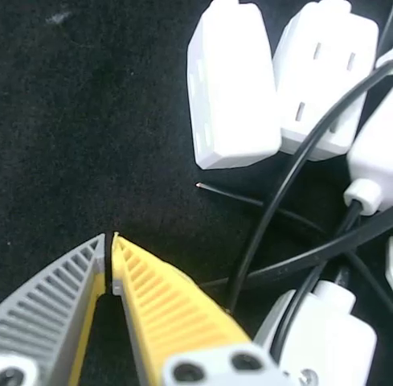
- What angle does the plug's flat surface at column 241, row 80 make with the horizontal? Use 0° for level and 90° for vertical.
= 4 deg
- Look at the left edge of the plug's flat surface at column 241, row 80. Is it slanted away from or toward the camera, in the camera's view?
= Toward
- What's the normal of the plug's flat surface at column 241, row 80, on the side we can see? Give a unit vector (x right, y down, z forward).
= x=0.29, y=-0.06, z=-0.95
